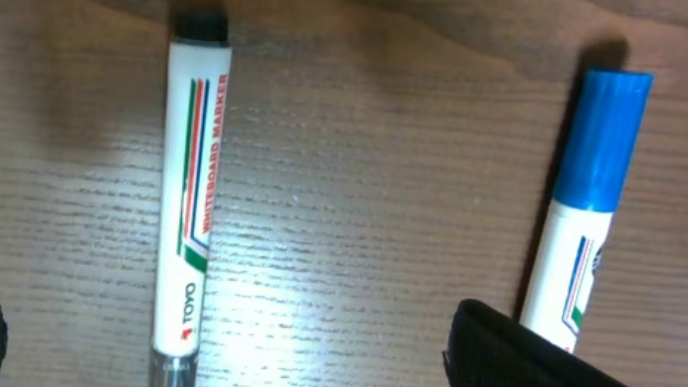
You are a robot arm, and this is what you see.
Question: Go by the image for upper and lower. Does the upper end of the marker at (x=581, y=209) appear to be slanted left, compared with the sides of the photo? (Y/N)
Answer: N

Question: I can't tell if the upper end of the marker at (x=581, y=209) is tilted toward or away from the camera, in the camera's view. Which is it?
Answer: toward the camera

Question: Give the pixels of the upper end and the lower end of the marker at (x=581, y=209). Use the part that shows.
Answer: (x=621, y=72) and (x=542, y=341)

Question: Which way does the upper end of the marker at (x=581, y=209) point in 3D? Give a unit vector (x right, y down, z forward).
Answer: x=0.15, y=-0.94, z=-0.31

